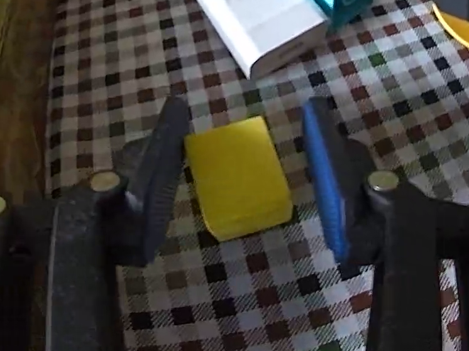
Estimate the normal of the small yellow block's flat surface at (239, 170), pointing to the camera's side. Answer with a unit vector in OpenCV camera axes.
x=-0.08, y=-0.19, z=-0.98
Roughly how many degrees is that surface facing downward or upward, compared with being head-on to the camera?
12 deg upward
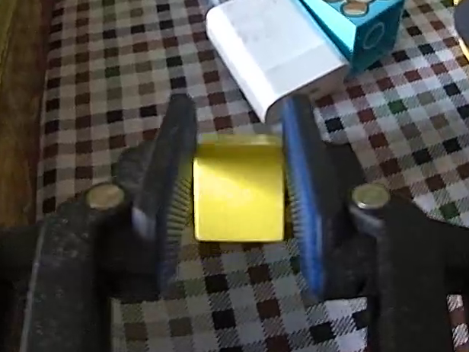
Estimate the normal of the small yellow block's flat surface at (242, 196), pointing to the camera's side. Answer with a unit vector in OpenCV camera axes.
x=-0.09, y=0.18, z=-0.98
